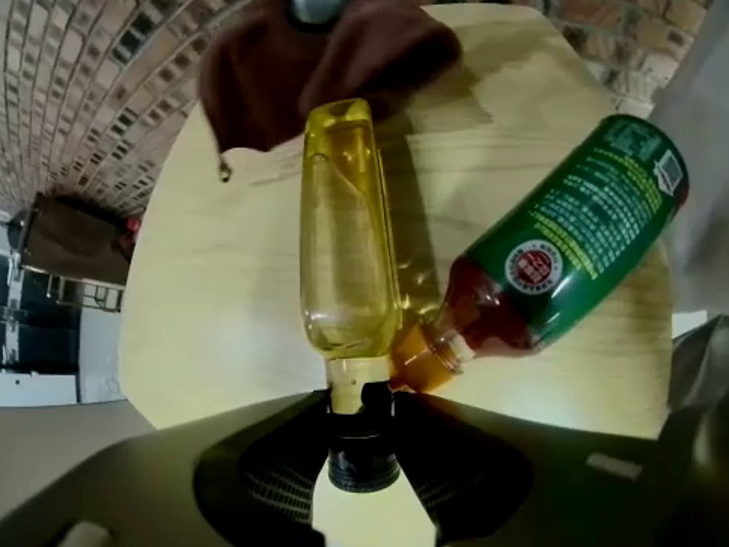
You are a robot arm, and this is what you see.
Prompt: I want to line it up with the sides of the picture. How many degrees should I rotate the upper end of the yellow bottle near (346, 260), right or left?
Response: Turn it 3° right.

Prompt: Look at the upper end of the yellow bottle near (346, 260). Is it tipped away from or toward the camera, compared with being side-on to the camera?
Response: Away.

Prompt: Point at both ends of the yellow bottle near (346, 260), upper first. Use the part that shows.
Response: (340, 100) and (354, 413)

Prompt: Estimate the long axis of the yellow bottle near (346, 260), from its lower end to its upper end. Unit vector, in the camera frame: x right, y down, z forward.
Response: x=-0.06, y=-0.98, z=0.18

